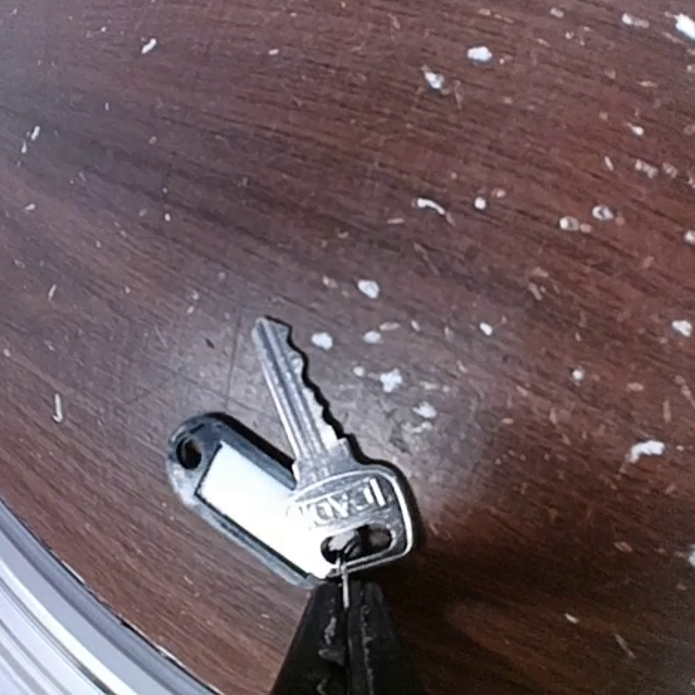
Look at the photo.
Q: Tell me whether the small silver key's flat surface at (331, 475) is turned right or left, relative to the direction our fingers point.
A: left
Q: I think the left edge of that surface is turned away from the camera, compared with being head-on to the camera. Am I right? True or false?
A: true
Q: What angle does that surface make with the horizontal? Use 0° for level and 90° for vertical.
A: 3 degrees
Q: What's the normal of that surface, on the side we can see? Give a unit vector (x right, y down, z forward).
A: (-0.35, 0.04, -0.94)
